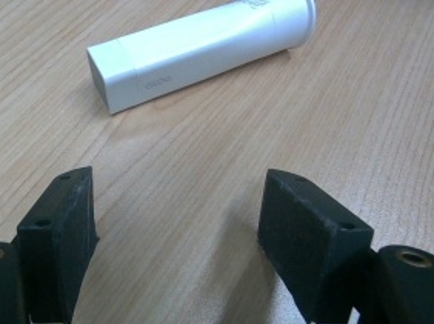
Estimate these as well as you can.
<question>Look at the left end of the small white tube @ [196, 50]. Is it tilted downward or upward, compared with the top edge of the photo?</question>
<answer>Downward.</answer>
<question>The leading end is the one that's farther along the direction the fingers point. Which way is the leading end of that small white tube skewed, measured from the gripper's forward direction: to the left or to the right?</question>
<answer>To the right.</answer>
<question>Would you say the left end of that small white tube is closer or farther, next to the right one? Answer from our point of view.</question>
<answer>Closer.</answer>
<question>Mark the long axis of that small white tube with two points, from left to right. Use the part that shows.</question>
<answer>[93, 80] and [314, 16]</answer>
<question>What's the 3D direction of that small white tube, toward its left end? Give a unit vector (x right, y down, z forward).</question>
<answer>x=-0.86, y=0.32, z=-0.39</answer>
